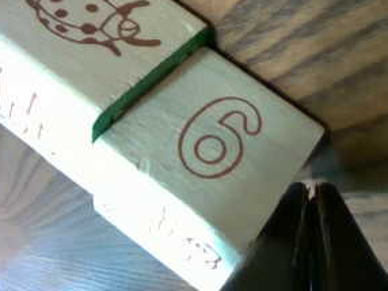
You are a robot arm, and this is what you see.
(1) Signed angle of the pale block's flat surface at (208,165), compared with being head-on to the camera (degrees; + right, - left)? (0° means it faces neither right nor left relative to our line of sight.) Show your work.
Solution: Normal (right, down, forward): [0.07, -0.41, -0.91]
Result: 6
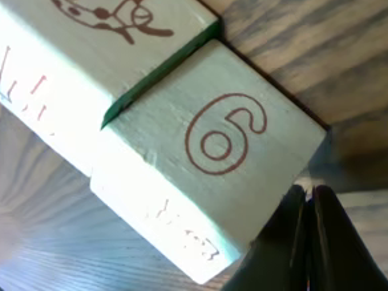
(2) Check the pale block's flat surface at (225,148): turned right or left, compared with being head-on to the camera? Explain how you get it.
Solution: Normal (right, down, forward): [0.17, -0.28, -0.94]
Result: Right.
